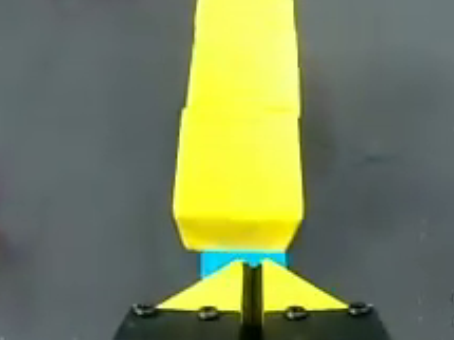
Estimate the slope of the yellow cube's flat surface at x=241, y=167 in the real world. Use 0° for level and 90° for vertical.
4°
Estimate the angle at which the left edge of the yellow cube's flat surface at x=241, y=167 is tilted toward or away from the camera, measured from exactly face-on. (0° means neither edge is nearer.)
0°
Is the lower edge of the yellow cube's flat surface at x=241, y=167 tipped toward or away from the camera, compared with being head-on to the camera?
Toward
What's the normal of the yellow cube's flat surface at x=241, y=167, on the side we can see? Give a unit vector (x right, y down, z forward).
[-0.03, -0.35, -0.94]
